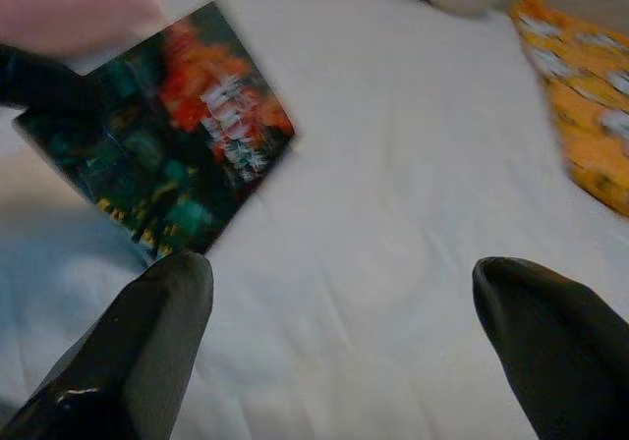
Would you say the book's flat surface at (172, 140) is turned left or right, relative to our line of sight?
right
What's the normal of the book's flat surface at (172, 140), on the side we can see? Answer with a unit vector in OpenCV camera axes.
x=0.70, y=-0.06, z=-0.71
